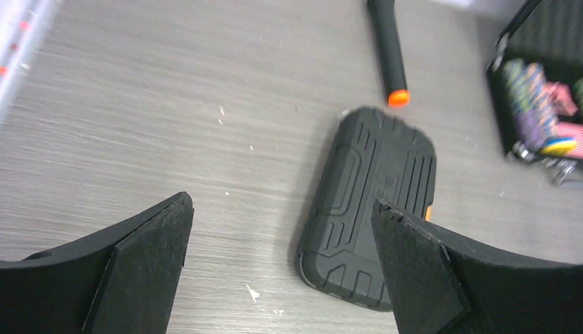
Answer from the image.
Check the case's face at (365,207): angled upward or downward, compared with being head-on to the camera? Upward
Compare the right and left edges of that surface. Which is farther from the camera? The right edge
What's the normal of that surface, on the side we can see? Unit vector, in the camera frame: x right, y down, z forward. x=0.27, y=-0.29, z=-0.92
